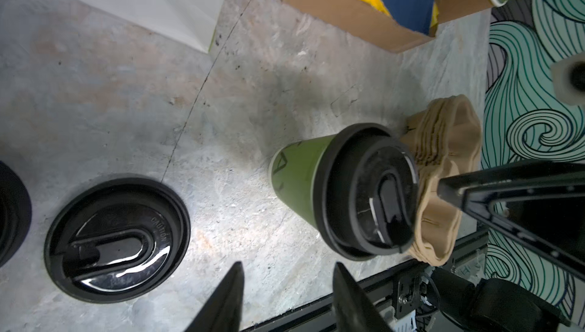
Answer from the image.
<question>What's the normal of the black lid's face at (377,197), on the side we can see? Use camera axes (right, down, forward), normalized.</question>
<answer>x=0.47, y=0.05, z=-0.88</answer>
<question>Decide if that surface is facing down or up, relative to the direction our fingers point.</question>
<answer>up</answer>
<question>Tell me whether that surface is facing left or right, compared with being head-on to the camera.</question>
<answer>right</answer>
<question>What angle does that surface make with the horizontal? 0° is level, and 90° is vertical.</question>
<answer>4°</answer>
